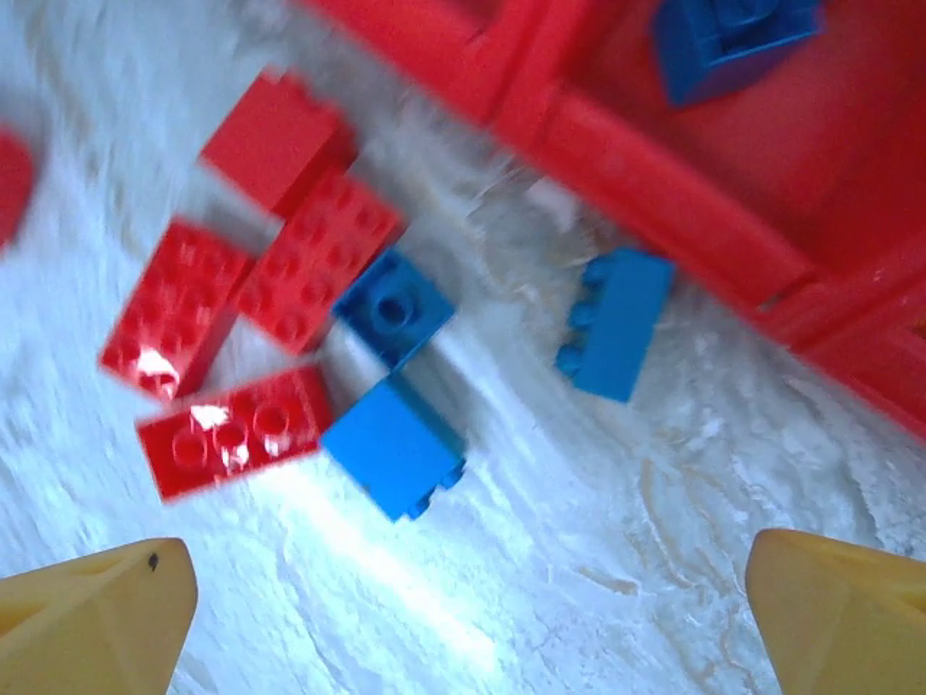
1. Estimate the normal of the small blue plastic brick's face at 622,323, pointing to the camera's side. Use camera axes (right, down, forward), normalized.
[-0.07, 0.05, -1.00]
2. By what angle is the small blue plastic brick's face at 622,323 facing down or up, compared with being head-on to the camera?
down by 1 degree
